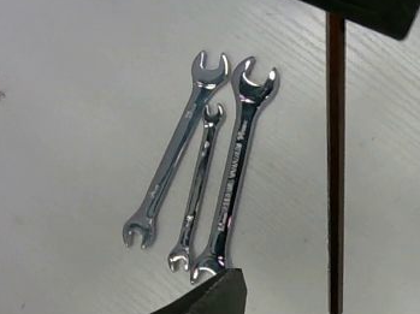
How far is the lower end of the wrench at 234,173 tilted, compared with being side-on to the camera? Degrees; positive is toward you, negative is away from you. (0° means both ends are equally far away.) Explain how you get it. Ends: lower 208,285; upper 261,59
Axis, upper to lower (right, down, forward): x=-0.24, y=0.97, z=-0.09
Result: 4
